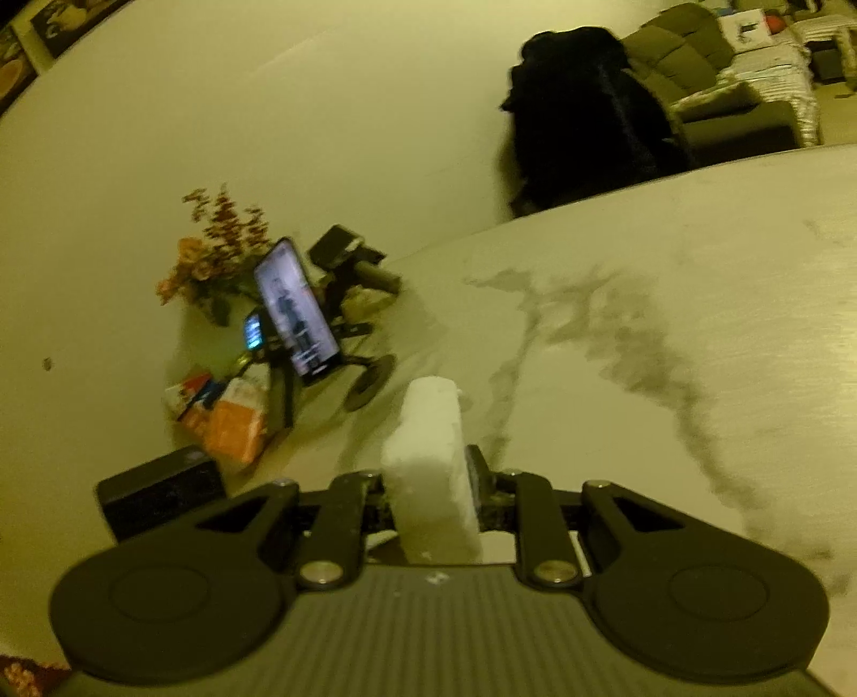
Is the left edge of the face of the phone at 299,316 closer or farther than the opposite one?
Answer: Farther
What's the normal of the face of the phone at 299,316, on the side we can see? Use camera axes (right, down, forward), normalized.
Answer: [-0.42, 0.17, -0.89]
